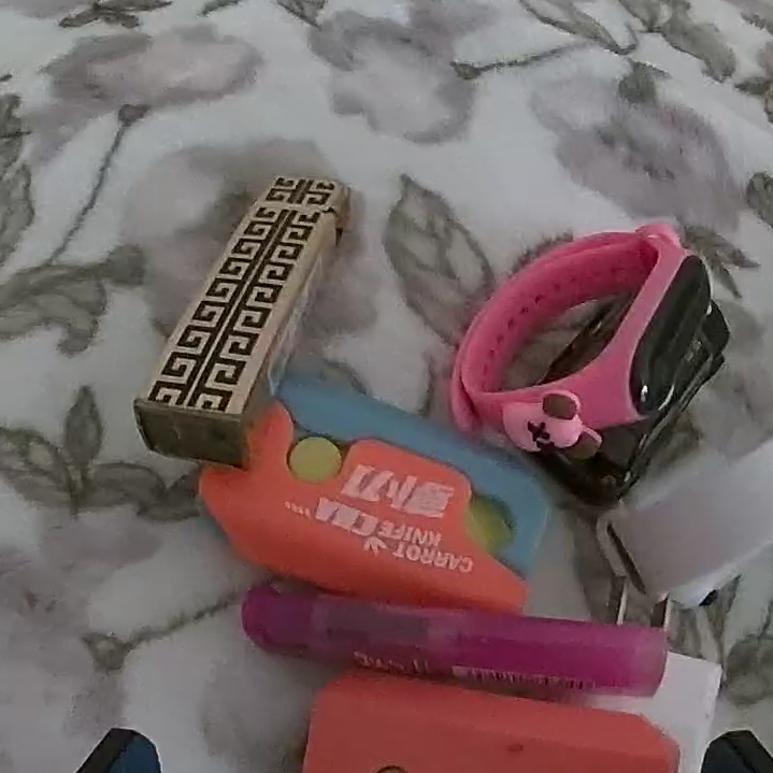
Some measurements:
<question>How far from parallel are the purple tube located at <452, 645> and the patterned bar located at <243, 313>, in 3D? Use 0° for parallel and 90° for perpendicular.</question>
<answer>88°</answer>
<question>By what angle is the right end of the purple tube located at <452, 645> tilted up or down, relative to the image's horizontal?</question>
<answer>7° down</answer>
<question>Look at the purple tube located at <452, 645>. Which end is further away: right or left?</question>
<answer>Left</answer>
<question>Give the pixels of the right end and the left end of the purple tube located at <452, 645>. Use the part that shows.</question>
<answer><666, 666> and <240, 617></answer>
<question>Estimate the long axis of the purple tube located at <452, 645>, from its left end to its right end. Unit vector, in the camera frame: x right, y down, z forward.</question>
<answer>[0.95, 0.02, -0.31]</answer>
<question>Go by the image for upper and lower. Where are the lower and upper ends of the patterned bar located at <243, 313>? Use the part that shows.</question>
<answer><174, 461> and <321, 171></answer>
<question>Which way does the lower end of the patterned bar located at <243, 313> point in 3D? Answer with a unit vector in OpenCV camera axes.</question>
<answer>[-0.19, 0.73, -0.66]</answer>
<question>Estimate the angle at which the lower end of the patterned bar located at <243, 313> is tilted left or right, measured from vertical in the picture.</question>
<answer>27° left</answer>
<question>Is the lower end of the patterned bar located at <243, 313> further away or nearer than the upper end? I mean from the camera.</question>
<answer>Nearer</answer>
